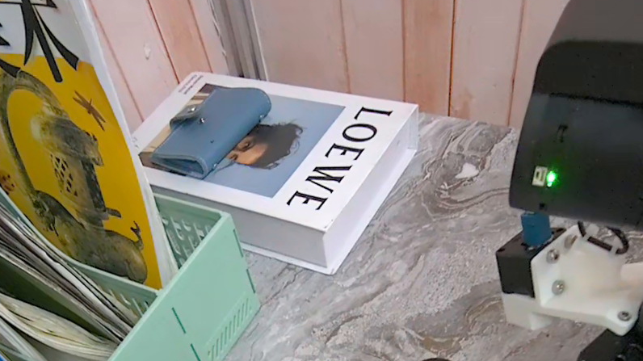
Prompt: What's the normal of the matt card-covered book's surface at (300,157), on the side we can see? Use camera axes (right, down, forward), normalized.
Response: (-0.14, -0.82, -0.56)

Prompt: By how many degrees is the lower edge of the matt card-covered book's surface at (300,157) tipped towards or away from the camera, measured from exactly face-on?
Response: Towards the camera by 58°.

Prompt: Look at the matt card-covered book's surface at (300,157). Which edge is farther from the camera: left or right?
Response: The left edge.

